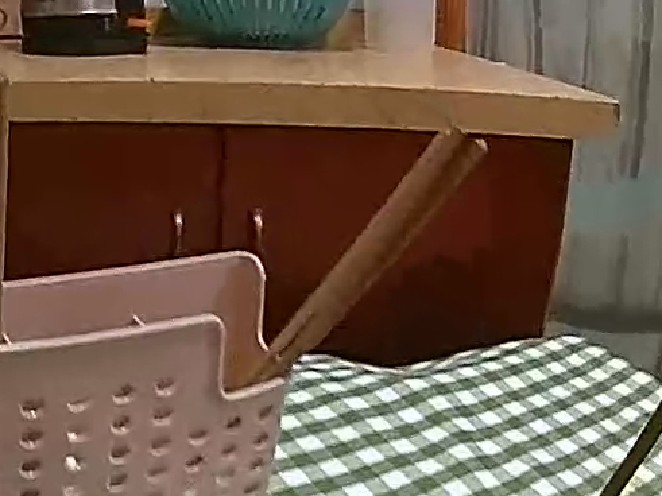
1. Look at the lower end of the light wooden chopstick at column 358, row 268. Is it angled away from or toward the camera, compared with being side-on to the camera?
away
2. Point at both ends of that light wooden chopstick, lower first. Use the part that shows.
column 236, row 399 and column 471, row 130
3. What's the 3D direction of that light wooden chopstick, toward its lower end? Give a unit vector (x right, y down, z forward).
[-0.63, 0.71, 0.32]
